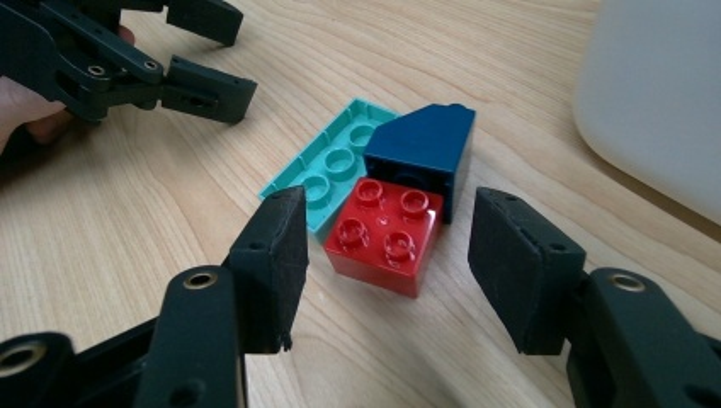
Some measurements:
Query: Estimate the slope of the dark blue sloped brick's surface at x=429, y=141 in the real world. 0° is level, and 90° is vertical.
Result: 4 degrees.
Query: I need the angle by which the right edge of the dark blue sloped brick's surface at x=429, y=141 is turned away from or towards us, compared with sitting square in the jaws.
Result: 8 degrees towards.
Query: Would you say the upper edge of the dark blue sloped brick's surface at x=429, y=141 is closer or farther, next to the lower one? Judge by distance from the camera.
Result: Farther.
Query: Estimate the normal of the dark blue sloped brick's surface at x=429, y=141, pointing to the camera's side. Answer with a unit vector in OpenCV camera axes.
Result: x=-0.13, y=-0.60, z=-0.79
